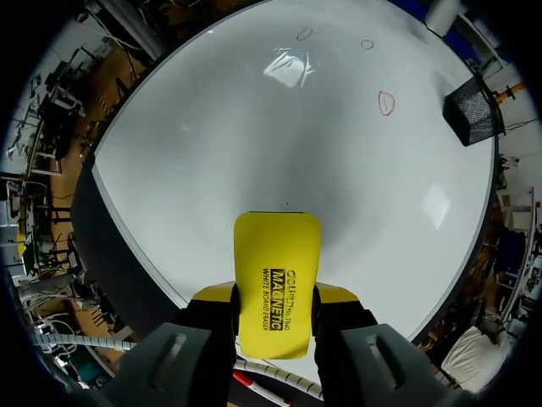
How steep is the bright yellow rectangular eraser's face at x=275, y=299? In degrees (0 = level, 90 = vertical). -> 3 degrees
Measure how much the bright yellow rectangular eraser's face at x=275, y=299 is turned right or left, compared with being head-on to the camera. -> 0 degrees
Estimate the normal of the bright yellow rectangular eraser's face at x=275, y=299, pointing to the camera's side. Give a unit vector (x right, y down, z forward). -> [-0.02, -0.04, -1.00]
